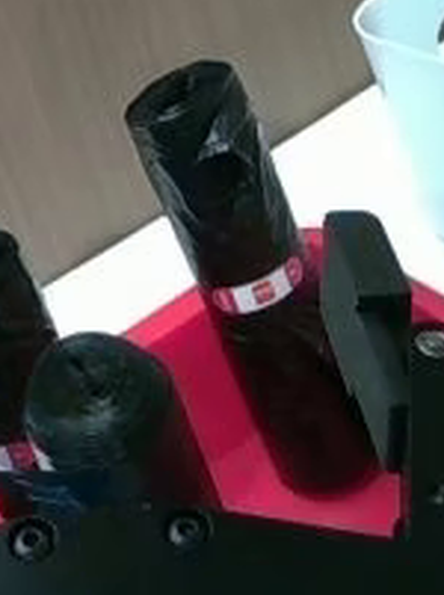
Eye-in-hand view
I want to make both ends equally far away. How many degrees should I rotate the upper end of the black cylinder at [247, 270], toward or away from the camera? turn it 30 deg away from the camera
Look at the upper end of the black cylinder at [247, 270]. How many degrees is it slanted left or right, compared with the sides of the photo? 21 deg left
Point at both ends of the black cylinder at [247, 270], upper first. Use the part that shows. [172, 71] and [330, 492]
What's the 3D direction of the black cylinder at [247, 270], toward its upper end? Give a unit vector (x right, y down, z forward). x=-0.31, y=-0.81, z=-0.50
